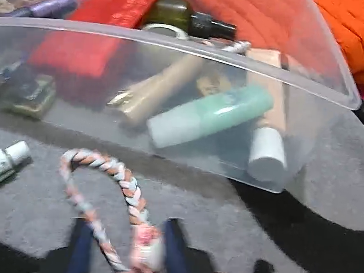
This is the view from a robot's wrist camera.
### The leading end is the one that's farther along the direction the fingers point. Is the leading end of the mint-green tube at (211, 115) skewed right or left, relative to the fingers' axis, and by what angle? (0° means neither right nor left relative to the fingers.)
left by 43 degrees

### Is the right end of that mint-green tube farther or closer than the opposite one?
closer

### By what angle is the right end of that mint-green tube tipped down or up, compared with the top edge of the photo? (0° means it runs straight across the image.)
up by 18 degrees

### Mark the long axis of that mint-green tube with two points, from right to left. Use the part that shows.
(272, 96) and (150, 135)

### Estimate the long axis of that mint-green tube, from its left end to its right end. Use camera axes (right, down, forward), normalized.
[0.78, -0.23, -0.58]

